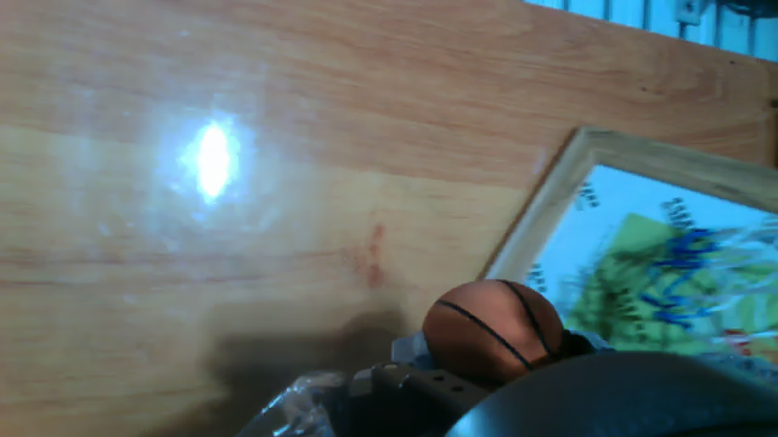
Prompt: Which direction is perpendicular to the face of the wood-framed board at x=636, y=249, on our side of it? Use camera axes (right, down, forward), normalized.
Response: [-0.46, -0.47, -0.75]

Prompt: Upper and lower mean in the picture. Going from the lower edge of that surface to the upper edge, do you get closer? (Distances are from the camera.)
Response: nope

